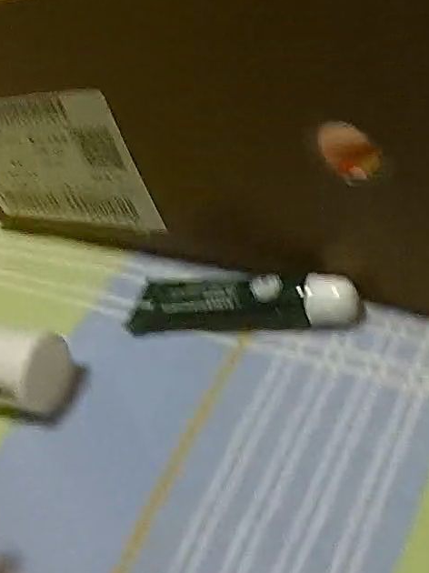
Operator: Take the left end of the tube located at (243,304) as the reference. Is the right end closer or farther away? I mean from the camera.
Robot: Closer
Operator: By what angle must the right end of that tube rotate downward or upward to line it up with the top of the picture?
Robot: Turn it 2° down
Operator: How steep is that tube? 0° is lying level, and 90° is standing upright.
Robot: 5°
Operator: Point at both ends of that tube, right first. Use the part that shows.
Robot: (364,301) and (124,311)
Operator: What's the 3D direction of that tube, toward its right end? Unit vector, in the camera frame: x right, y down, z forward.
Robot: x=0.90, y=-0.04, z=-0.44
